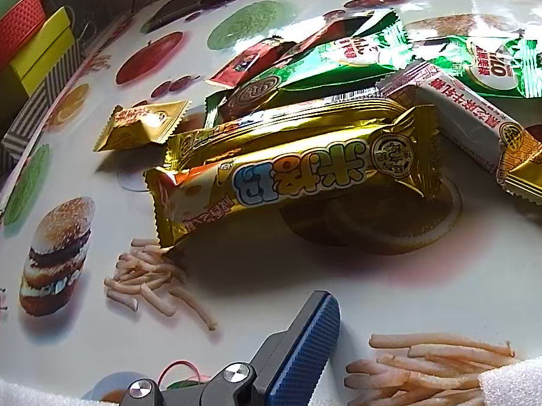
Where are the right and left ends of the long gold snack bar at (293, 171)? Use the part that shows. (439, 141) and (151, 209)
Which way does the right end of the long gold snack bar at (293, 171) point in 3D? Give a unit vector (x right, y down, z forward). (0.93, -0.21, -0.30)
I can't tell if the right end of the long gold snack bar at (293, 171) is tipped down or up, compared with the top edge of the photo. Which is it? up
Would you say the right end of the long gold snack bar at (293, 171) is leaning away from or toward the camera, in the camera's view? toward the camera
